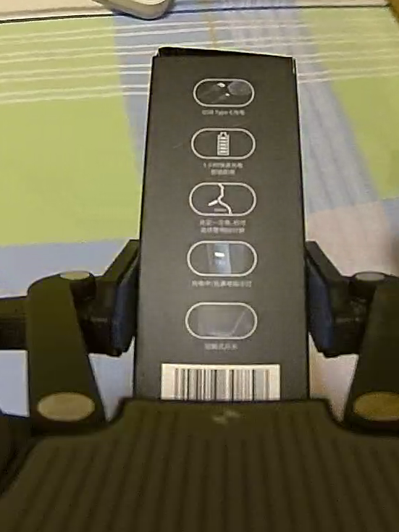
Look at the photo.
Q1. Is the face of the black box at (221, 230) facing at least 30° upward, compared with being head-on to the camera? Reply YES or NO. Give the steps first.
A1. Normal (right, down, forward): x=0.03, y=-0.22, z=-0.98
Result: NO

